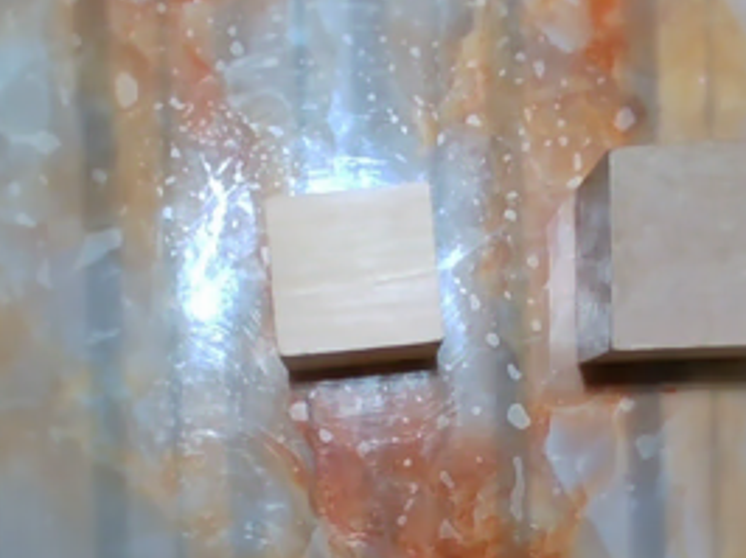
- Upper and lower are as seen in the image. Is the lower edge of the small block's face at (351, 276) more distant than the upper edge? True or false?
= false
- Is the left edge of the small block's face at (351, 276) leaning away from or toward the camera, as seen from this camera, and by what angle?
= 2 deg away from the camera
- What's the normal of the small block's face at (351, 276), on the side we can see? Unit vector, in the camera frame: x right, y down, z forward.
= [-0.02, -0.15, -0.99]
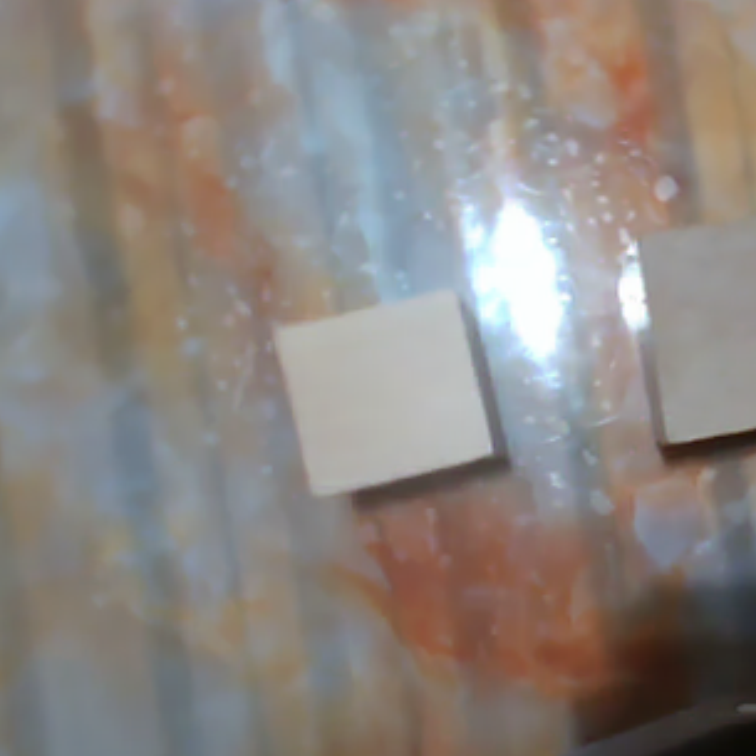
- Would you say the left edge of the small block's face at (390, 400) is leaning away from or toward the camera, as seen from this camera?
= away from the camera
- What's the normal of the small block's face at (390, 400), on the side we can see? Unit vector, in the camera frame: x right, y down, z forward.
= [-0.19, -0.06, -0.98]
